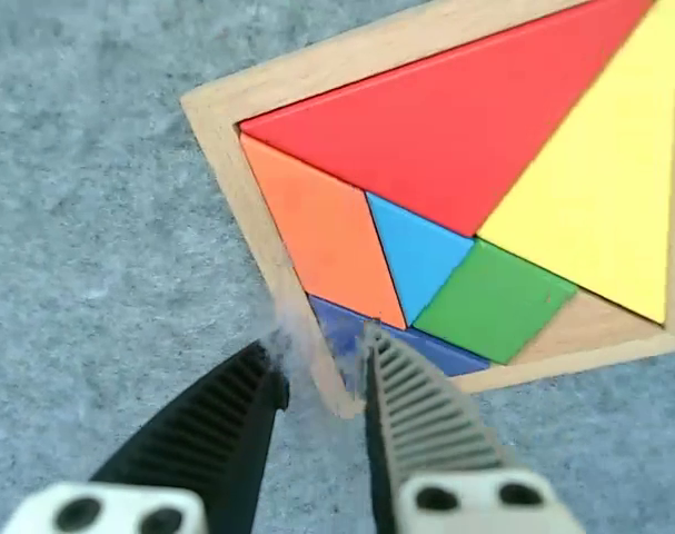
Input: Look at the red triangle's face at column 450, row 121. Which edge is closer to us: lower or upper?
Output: The upper edge.
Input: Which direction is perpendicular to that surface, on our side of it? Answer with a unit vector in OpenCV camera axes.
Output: x=-0.02, y=0.54, z=-0.84
